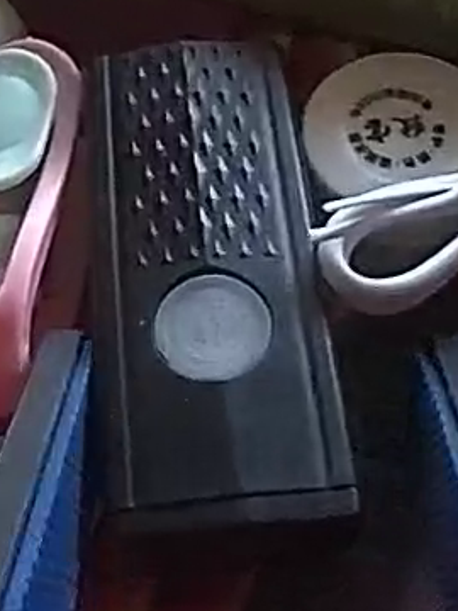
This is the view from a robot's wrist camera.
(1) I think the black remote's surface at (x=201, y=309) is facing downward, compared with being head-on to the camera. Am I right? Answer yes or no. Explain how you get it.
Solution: Normal (right, down, forward): [-0.10, -0.50, -0.86]
Result: no
